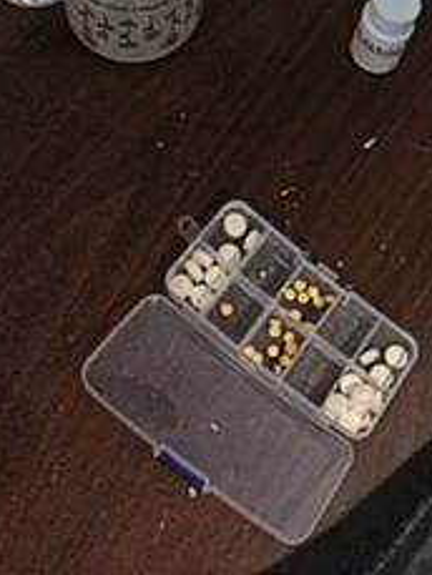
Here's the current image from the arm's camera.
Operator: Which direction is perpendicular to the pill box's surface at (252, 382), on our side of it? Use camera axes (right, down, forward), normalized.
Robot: x=-0.01, y=-0.22, z=-0.98
